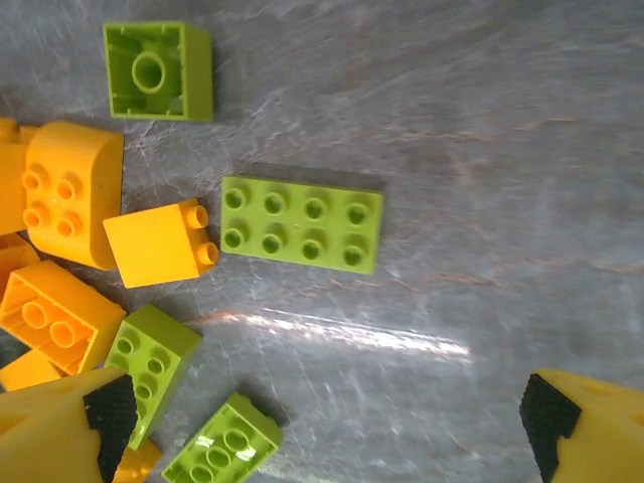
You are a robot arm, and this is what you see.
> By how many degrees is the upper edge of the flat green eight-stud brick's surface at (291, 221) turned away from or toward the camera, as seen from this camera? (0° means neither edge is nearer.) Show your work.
Normal (right, down, forward): (-0.22, 0.17, -0.96)
Result: 7° toward
